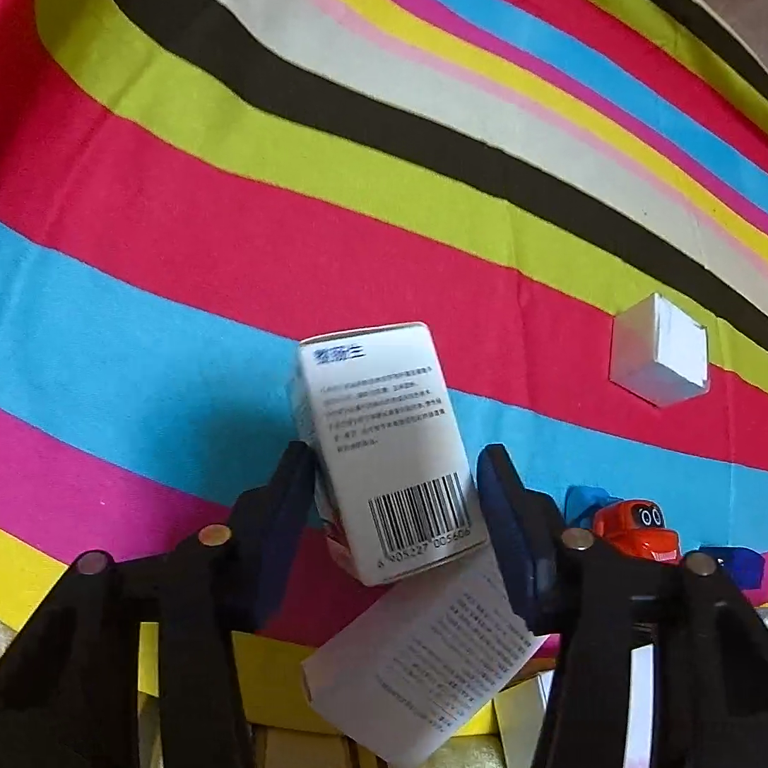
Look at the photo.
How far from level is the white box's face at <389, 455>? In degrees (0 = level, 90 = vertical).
2°

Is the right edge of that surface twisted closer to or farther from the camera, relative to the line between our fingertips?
farther

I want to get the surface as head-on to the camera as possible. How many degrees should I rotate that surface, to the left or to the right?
turn it 16° left

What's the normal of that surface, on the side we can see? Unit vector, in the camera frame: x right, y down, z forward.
x=0.26, y=-0.22, z=-0.94

